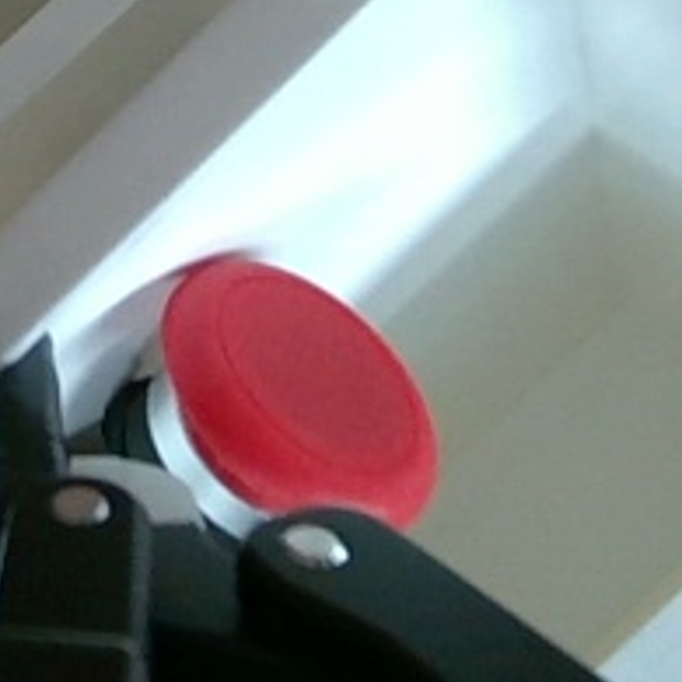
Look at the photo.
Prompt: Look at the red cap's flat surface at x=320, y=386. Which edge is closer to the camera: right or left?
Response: the left edge

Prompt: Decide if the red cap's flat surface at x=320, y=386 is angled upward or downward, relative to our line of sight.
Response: upward

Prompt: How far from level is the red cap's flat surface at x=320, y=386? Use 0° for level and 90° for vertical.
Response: 87°

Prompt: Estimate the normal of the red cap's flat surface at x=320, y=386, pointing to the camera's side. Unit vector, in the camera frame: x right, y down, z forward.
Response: (0.46, -0.55, -0.70)

